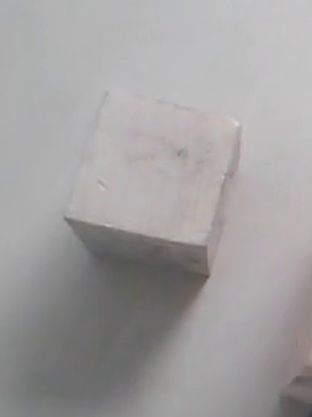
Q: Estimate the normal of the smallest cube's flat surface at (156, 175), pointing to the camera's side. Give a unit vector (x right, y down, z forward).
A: [-0.10, -0.30, -0.95]
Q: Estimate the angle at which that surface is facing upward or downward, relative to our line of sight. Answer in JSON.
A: {"direction": "up", "degrees": 20}
